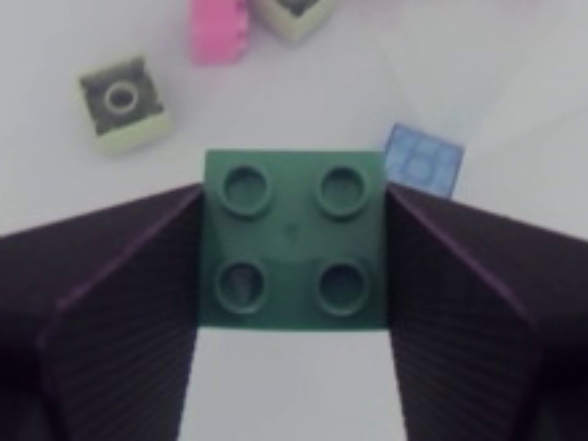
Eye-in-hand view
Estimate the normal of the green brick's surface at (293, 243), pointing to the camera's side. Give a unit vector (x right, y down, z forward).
[-0.03, 0.03, -1.00]
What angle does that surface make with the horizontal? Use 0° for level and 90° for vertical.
19 deg
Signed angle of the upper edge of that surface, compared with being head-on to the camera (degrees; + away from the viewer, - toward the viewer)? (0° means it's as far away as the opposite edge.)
-4
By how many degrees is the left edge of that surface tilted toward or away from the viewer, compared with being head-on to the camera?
2 deg away
